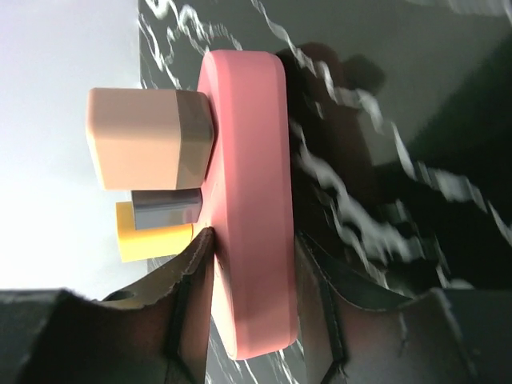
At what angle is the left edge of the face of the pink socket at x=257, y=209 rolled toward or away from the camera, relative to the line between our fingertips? 15 deg toward
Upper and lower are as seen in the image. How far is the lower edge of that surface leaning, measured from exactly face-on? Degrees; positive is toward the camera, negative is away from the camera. -6
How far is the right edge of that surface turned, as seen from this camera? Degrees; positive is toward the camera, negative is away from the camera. -14
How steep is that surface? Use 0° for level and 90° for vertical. 73 deg
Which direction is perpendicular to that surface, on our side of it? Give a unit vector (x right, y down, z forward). [0.24, 0.05, -0.97]
